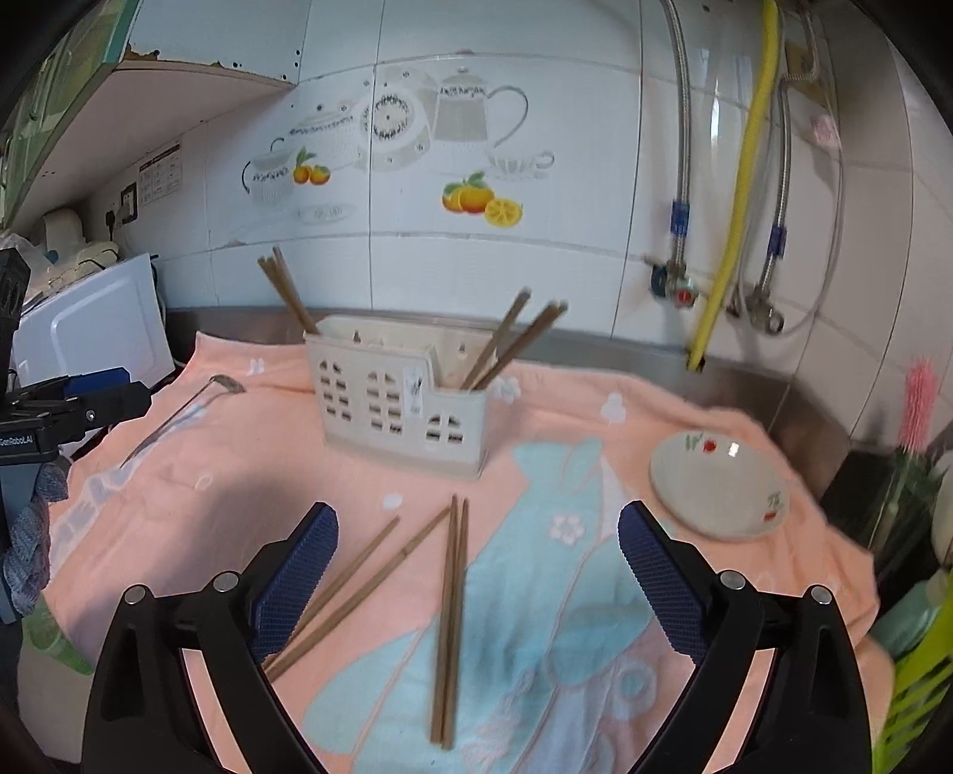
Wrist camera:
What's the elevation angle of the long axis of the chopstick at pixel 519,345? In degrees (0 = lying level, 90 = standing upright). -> 54 degrees
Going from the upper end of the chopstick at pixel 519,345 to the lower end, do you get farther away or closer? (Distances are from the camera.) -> Farther away
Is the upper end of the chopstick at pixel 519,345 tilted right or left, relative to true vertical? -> Right
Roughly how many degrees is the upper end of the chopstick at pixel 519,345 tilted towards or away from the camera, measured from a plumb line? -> Towards by 24 degrees
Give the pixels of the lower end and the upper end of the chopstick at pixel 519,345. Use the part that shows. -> 475,391 and 563,299
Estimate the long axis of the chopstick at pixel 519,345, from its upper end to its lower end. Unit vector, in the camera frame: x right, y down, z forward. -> x=-0.44, y=0.47, z=0.76
